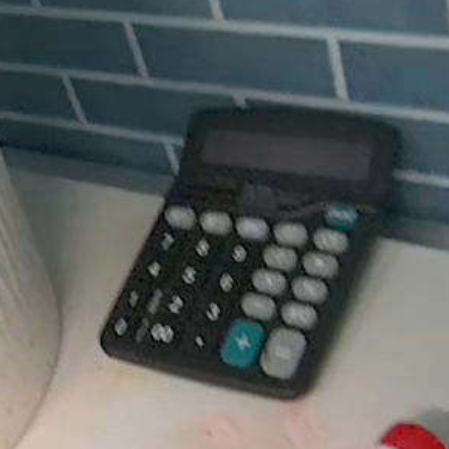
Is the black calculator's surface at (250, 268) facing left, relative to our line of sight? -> Yes.
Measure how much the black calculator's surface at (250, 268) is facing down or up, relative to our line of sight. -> Up by 36°.
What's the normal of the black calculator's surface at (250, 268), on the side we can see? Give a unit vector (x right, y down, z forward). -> (-0.30, -0.60, -0.74)
